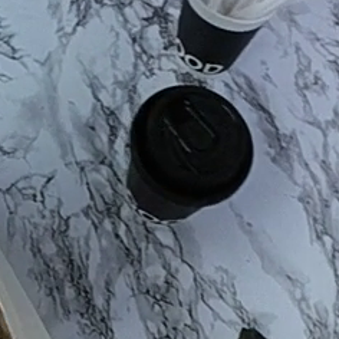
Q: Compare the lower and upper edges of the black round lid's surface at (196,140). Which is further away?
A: the upper edge
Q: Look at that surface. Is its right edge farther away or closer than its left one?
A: farther away
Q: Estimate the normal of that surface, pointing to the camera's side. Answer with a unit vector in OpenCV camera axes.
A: [0.24, -0.32, -0.91]
